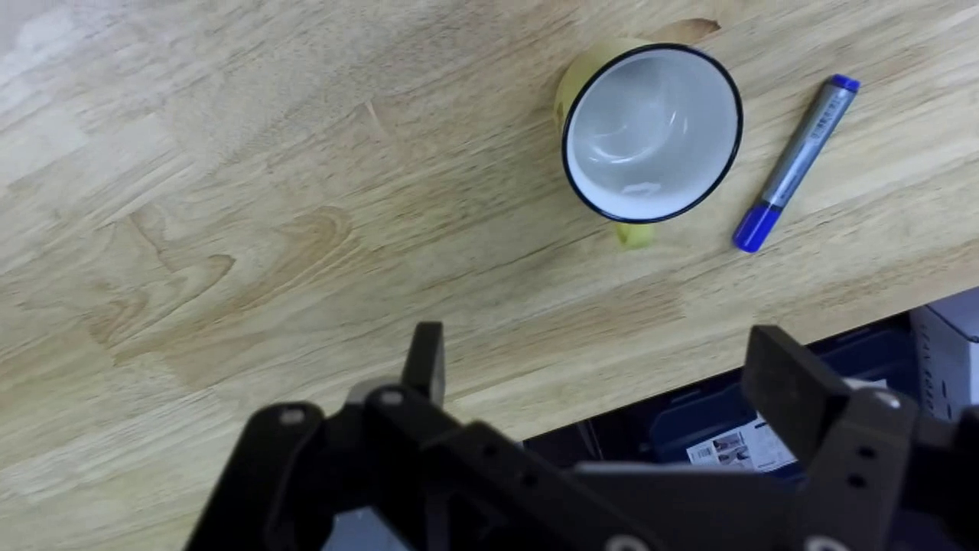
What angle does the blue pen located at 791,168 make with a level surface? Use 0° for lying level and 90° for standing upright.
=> 0°
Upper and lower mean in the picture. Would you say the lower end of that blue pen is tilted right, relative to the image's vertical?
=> no
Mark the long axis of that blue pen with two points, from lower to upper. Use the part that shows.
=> 742,250 and 846,77
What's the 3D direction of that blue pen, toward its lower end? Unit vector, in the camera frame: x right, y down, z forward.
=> x=-0.30, y=0.83, z=0.46
